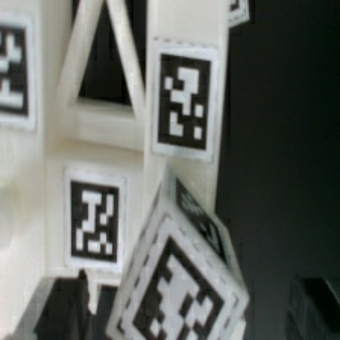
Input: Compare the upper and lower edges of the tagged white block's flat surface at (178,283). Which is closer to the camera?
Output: The upper edge.
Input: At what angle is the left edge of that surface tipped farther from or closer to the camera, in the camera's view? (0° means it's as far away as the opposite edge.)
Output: 2 degrees closer to the camera.
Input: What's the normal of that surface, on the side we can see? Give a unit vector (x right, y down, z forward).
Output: (-0.01, 0.24, -0.97)
